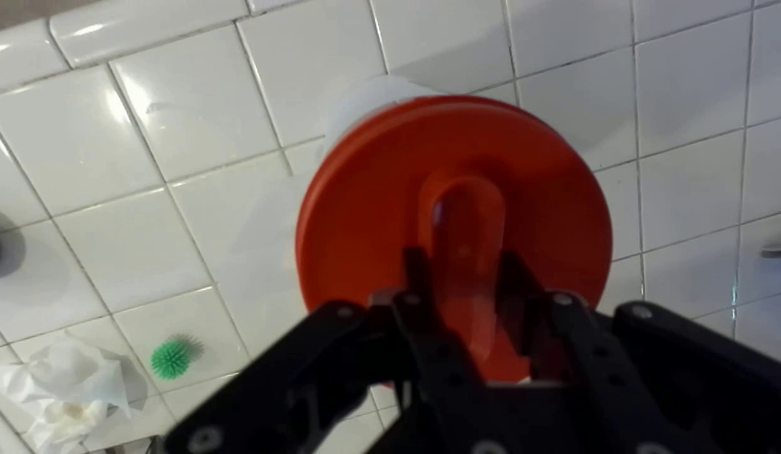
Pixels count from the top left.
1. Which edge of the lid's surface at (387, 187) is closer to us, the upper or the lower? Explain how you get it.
Normal (right, down, forward): (0.08, 0.35, -0.93)
Result: upper
